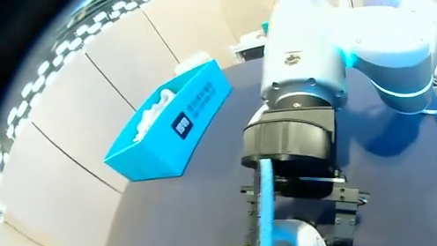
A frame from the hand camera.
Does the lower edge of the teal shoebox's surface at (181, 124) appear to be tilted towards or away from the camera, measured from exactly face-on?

Towards.

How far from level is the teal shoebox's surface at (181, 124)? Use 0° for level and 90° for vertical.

90°.

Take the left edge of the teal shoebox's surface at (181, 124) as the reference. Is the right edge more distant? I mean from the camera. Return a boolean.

True

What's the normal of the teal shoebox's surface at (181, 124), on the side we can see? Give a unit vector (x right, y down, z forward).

x=0.78, y=-0.15, z=-0.60

